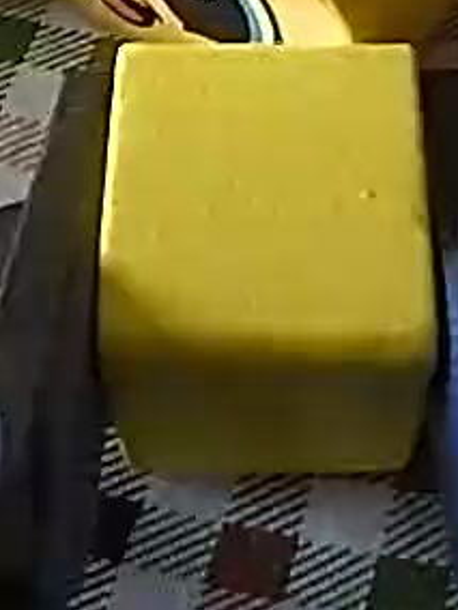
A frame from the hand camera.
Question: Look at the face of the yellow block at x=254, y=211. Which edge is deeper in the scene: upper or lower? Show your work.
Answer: Normal (right, down, forward): x=-0.03, y=-0.39, z=-0.92
Result: Upper.

